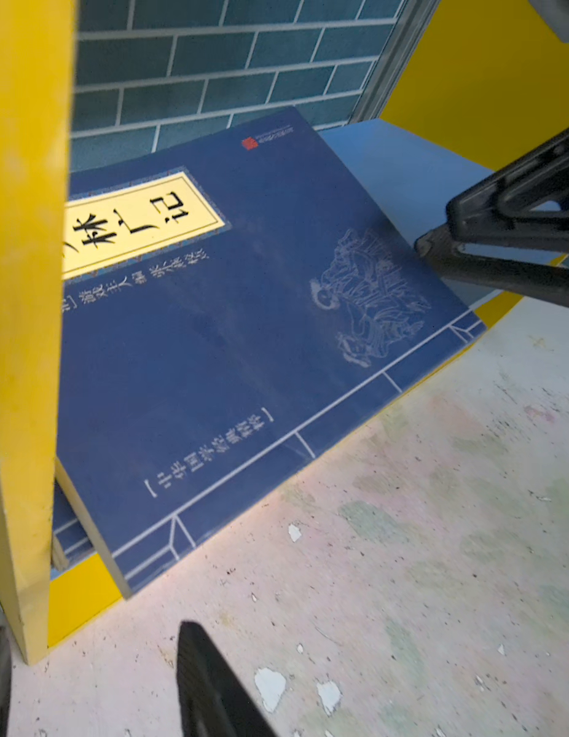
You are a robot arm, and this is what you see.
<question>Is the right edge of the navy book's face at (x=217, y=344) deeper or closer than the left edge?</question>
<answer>Deeper</answer>
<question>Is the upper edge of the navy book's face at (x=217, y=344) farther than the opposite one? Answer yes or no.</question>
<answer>Yes</answer>
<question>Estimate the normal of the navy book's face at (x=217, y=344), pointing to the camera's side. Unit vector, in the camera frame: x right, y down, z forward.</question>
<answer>x=0.47, y=-0.53, z=-0.71</answer>
